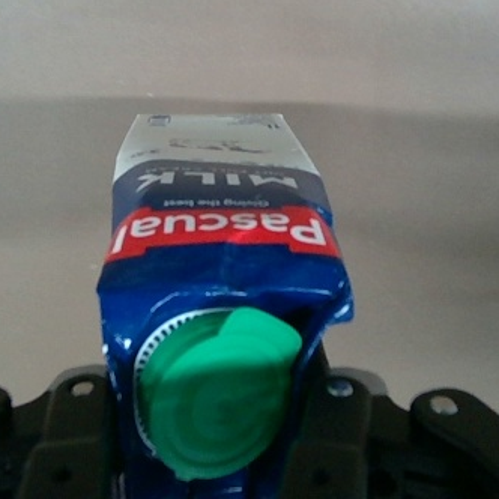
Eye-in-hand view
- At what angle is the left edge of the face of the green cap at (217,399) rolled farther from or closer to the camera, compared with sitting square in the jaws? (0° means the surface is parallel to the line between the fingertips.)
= closer to the camera by 11°
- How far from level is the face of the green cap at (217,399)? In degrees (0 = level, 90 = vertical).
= 12°
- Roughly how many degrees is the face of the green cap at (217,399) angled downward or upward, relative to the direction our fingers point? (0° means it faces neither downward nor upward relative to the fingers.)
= downward by 2°
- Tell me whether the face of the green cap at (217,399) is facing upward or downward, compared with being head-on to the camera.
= downward
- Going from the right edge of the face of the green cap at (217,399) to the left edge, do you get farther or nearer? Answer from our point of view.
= nearer
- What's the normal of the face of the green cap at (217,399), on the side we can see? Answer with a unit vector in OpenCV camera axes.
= [0.17, 0.29, -0.94]
